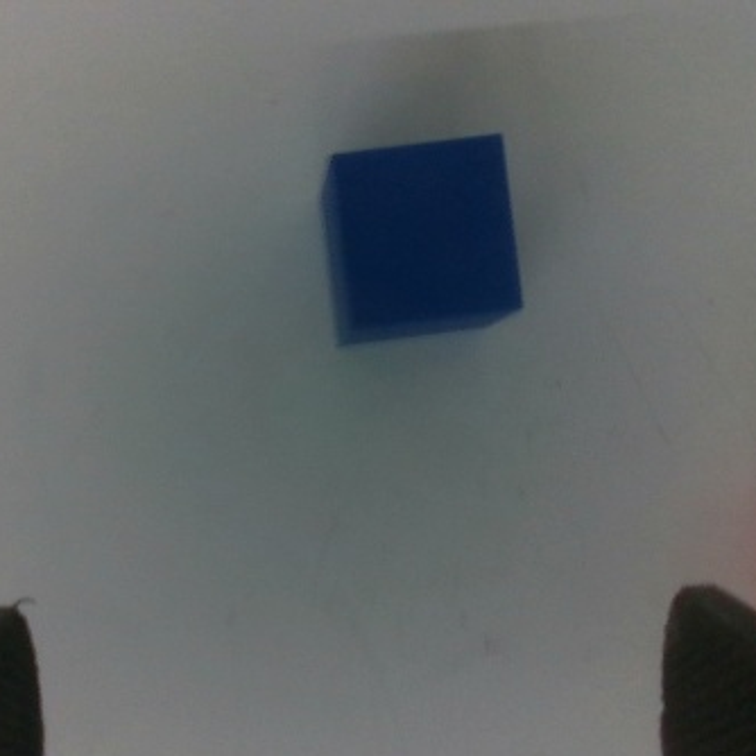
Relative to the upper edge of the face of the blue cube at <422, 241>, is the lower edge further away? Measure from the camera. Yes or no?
No.

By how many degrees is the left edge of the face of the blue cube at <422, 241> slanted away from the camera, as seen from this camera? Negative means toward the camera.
-7

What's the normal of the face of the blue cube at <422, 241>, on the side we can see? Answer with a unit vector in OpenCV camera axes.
(0.07, -0.09, -0.99)

